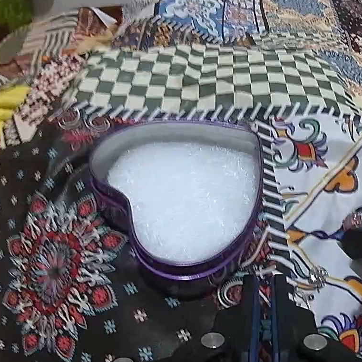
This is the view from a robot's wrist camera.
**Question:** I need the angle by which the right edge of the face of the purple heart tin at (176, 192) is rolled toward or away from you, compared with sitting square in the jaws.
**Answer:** 6 degrees away

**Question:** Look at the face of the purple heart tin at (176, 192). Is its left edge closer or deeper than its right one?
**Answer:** deeper

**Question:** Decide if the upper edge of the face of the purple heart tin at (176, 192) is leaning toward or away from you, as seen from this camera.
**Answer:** away

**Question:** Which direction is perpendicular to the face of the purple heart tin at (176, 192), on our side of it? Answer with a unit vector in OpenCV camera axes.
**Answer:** [-0.11, -0.69, -0.72]

